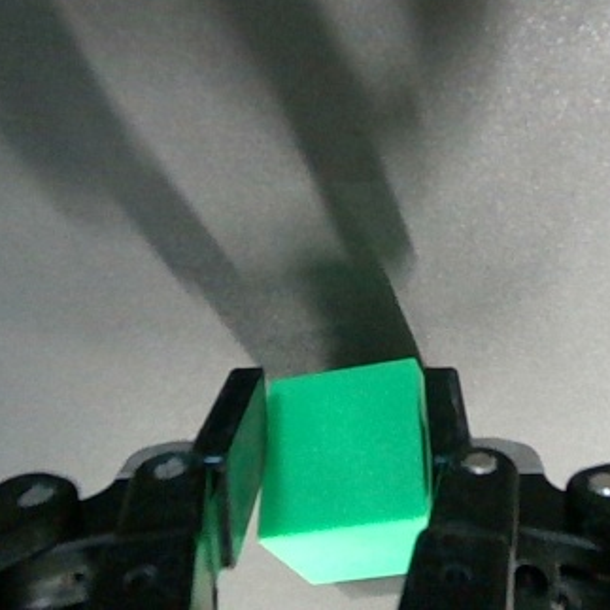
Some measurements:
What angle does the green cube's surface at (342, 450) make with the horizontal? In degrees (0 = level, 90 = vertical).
89 deg
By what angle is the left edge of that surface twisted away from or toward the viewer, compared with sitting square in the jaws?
7 deg away
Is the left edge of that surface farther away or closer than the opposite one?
farther away
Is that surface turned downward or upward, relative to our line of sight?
up
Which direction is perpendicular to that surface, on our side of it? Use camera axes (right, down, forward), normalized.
(-0.23, -0.56, -0.80)
